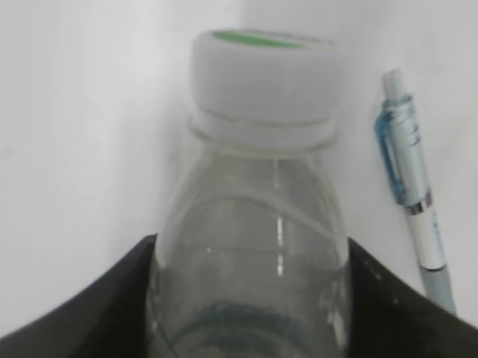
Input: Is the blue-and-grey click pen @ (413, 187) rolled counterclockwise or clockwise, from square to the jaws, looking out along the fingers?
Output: counterclockwise
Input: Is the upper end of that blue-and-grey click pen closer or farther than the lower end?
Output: closer
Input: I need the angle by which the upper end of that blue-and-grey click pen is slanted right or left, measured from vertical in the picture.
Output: 14° left
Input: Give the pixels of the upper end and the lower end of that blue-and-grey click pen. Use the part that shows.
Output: (384, 73) and (444, 314)
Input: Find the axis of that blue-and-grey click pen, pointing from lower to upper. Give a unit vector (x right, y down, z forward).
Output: x=-0.37, y=-0.86, z=-0.36
